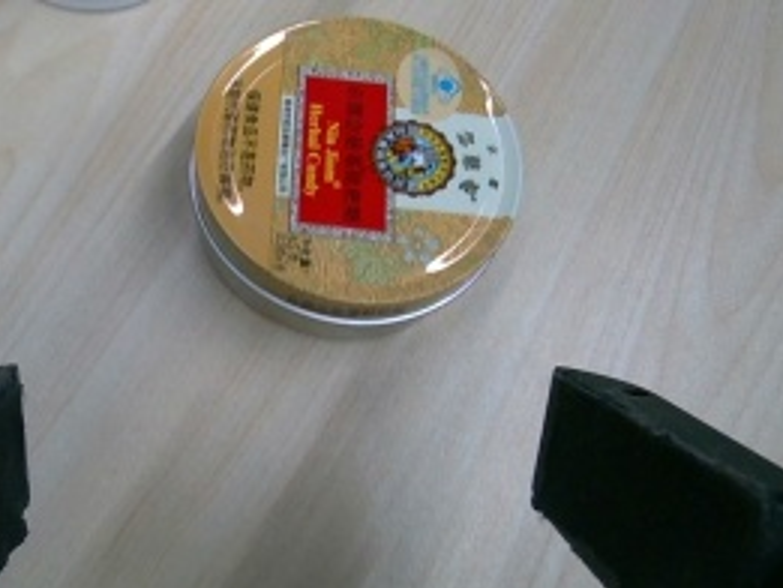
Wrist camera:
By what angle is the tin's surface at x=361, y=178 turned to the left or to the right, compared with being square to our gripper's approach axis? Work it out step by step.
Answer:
Normal (right, down, forward): [0.27, -0.36, -0.89]
Fingers: [-0.24, -0.21, 0.95]
Result: 3 deg to the right
